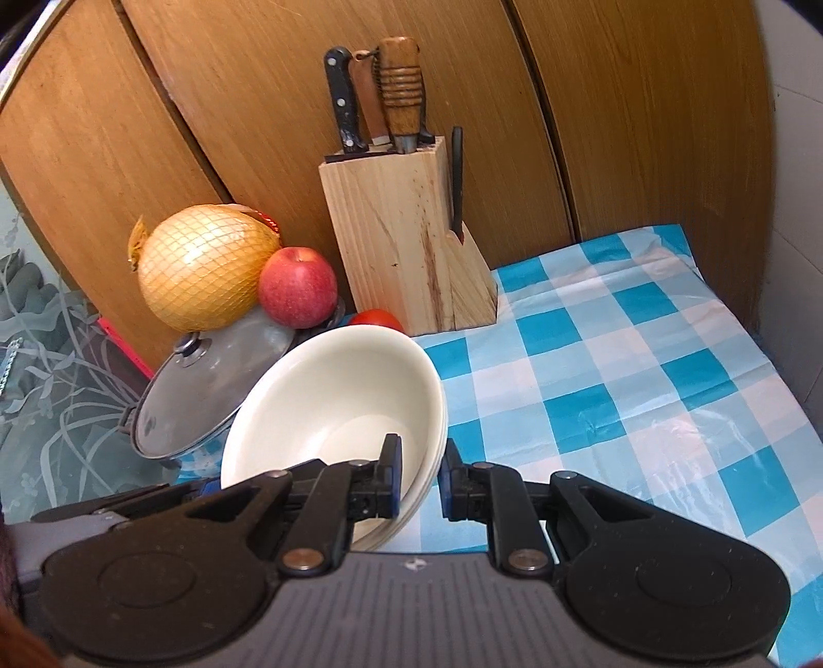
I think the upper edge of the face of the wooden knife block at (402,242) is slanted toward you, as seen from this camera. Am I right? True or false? true
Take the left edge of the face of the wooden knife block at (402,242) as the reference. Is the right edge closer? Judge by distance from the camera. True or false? true
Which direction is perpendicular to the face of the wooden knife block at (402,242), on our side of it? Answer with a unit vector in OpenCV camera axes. x=-0.19, y=0.65, z=-0.74
